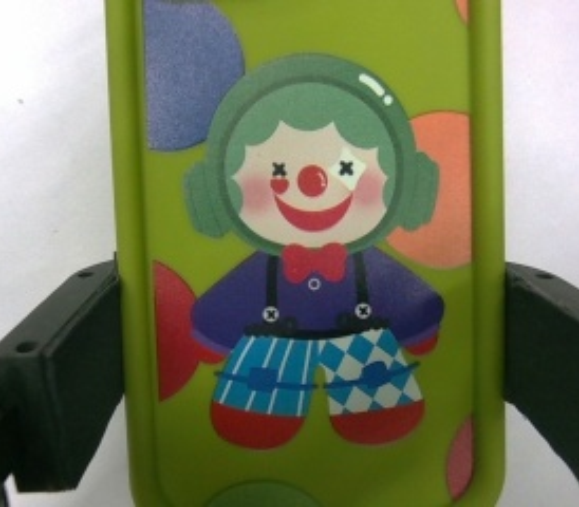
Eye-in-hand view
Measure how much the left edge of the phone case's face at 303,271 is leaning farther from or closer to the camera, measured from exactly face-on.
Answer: 5° closer
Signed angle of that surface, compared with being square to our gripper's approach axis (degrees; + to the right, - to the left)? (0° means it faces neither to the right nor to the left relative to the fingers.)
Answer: 1
